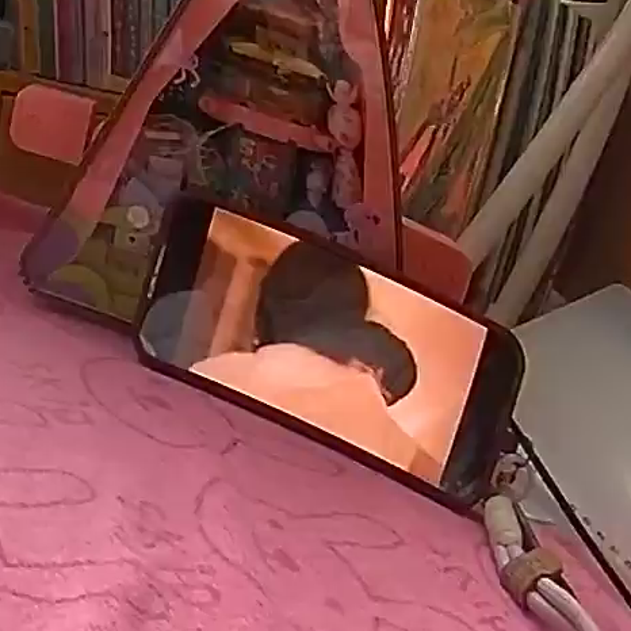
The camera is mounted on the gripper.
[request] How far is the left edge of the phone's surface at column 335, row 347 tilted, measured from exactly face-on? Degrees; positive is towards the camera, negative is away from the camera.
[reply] 5
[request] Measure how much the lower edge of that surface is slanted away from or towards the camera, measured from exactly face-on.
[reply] 6° towards
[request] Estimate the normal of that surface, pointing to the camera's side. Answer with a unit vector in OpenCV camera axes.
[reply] (0.07, -0.13, -0.99)
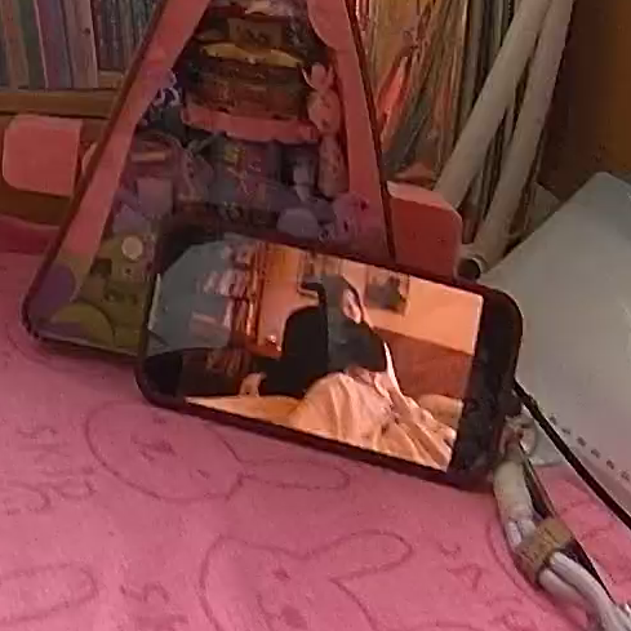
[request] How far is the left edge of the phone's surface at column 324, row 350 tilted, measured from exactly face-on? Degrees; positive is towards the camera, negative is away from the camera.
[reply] 3
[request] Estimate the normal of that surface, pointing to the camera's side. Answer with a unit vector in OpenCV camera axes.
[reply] (0.04, -0.02, -1.00)
